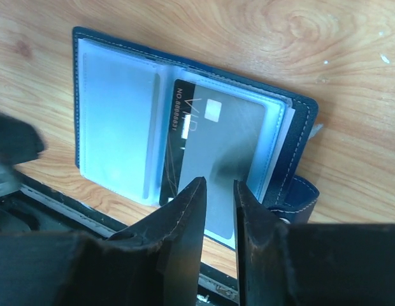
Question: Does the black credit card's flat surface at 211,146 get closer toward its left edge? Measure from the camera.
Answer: no

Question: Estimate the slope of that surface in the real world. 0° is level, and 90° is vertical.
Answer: 1°

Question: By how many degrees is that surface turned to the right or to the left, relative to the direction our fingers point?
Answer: to the left by 23°

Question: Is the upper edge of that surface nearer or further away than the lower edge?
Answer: nearer

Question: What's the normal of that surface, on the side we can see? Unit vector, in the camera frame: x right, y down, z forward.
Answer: (-0.46, 0.33, -0.83)

